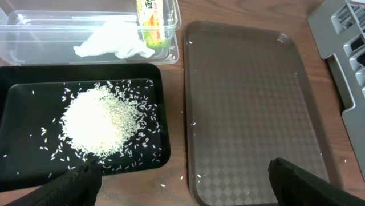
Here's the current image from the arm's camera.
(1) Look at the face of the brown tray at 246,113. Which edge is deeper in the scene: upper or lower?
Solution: Upper.
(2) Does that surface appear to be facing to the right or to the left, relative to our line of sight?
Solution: Right.
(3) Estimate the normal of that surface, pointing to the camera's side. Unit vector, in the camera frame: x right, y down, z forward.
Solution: [0.18, -0.39, -0.90]
